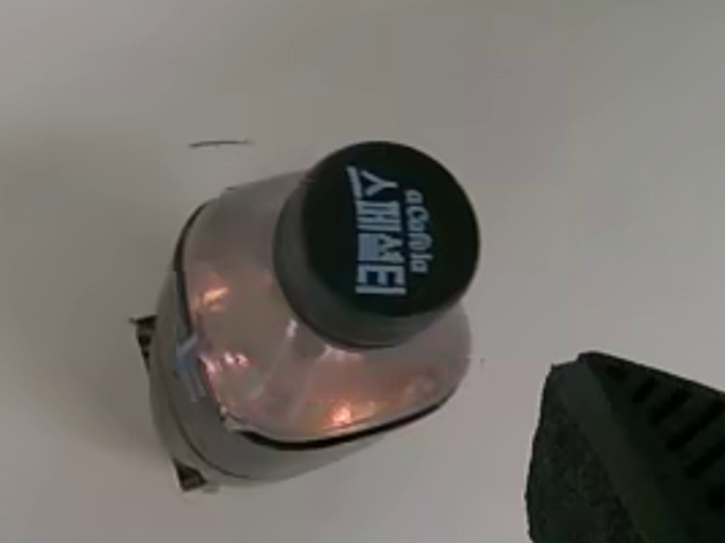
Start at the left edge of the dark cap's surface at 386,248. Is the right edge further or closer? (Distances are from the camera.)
Further
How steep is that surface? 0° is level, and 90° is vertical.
5°
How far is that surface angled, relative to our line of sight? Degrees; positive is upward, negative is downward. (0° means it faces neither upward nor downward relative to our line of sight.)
22
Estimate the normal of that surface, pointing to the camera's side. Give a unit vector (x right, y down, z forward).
[0.23, -0.34, -0.91]
